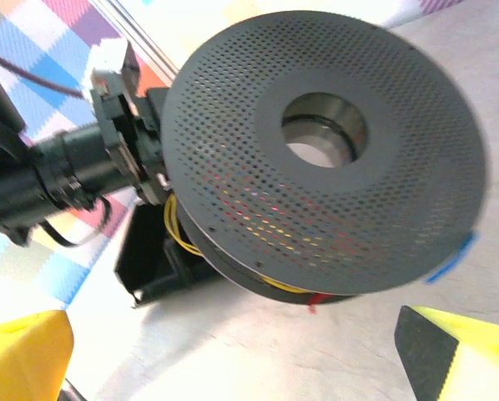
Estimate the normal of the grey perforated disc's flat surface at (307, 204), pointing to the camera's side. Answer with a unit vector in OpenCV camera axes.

[0.07, -0.37, -0.93]

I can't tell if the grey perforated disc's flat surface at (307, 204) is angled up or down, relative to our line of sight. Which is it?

Up.

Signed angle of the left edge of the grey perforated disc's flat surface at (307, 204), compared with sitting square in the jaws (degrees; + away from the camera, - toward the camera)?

-1

